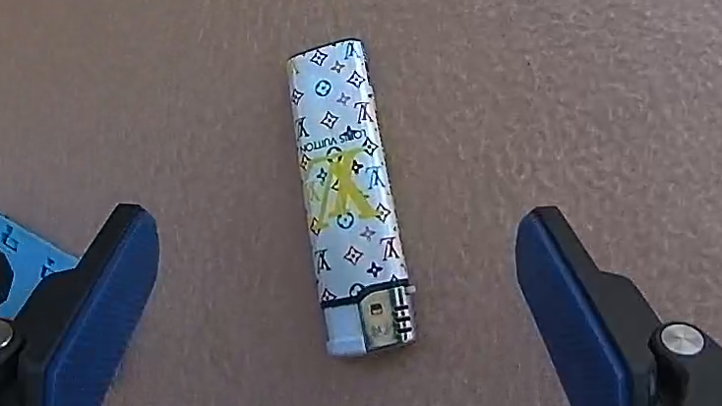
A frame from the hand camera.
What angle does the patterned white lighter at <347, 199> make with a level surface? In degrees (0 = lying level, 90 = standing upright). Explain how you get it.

Ends: upper <321, 43>; lower <373, 354>
Axis, lower to upper (right, down, forward): [-0.17, -0.97, 0.16]
Up: [-0.32, -0.11, -0.94]
Result: 1°

